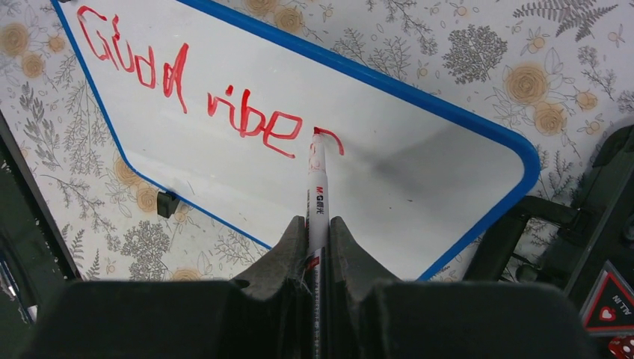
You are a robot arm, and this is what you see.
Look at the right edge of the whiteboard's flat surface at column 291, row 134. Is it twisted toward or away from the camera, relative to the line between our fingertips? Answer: toward the camera
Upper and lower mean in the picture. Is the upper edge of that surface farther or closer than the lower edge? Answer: closer
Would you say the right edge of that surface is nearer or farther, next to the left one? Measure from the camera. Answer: nearer
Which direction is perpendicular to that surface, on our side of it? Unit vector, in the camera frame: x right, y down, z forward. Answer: (-0.46, 0.64, -0.62)
